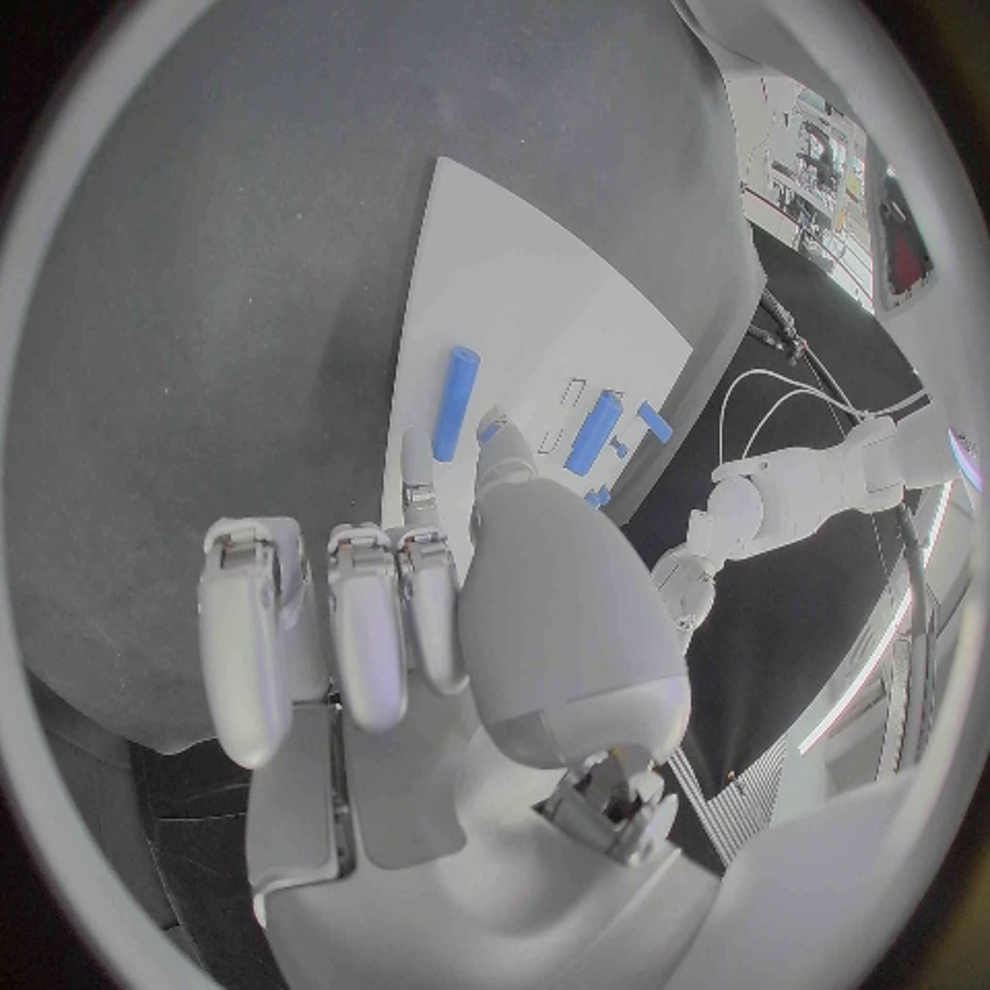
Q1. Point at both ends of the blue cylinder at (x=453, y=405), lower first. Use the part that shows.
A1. (x=440, y=461) and (x=468, y=348)

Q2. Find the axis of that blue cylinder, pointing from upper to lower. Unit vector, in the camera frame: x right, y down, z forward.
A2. (-0.34, 0.67, 0.66)

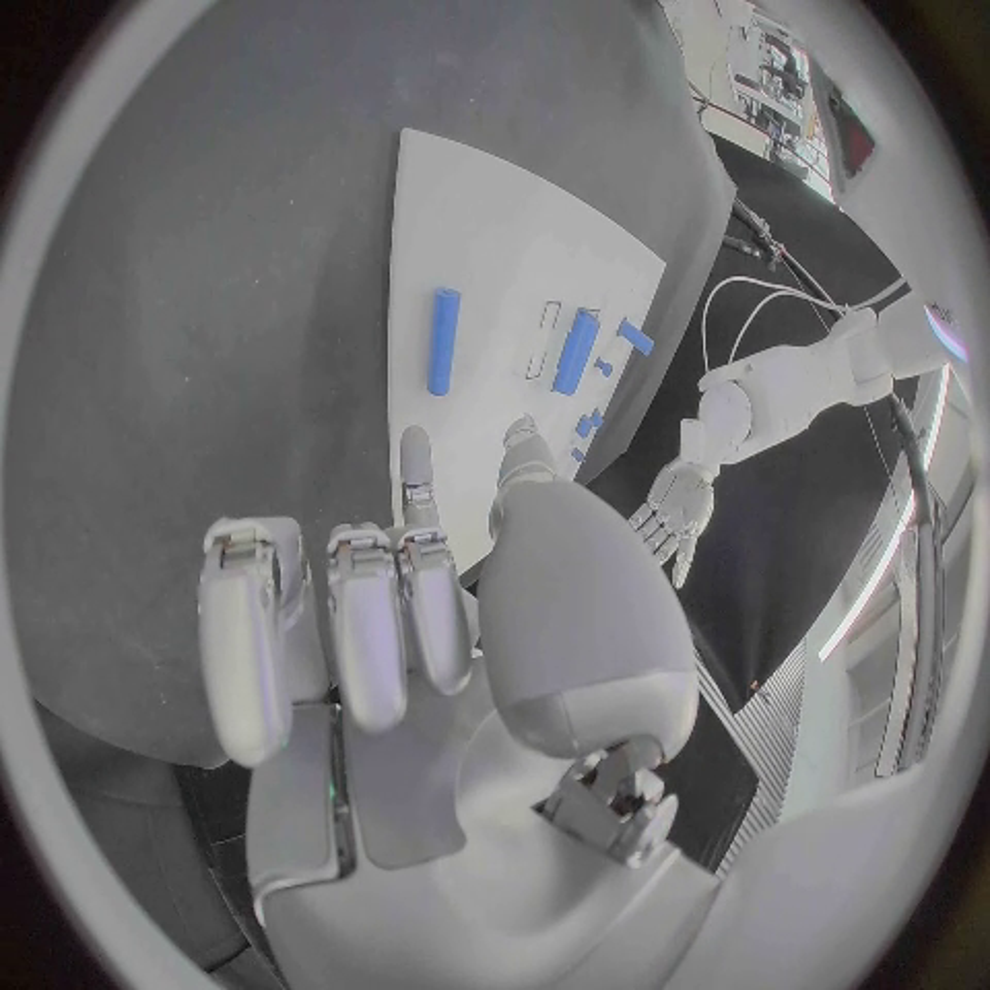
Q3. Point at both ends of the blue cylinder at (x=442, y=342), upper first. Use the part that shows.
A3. (x=448, y=289) and (x=437, y=395)

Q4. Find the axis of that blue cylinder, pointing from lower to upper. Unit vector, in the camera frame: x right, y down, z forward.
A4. (0.23, -0.63, -0.74)

